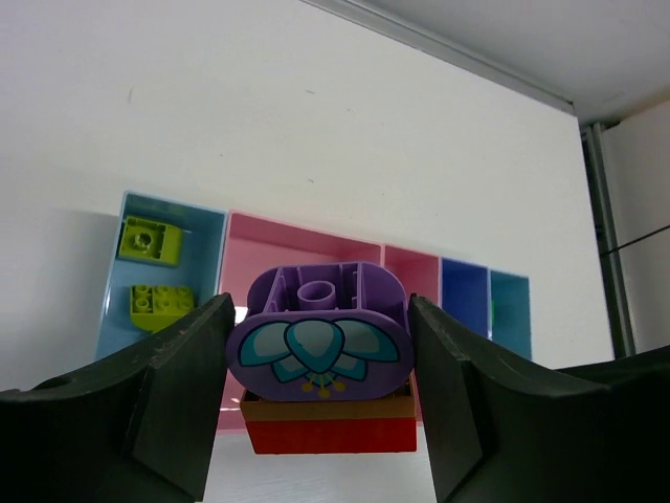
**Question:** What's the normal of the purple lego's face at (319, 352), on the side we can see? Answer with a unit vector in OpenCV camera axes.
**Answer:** x=-0.04, y=0.43, z=-0.90

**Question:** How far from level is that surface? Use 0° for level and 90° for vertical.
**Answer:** 49°

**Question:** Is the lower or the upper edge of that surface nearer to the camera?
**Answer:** The upper edge

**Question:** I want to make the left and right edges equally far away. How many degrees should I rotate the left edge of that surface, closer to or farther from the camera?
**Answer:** Turn it 5° closer to the camera

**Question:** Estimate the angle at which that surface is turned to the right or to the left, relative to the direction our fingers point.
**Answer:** 2° to the left

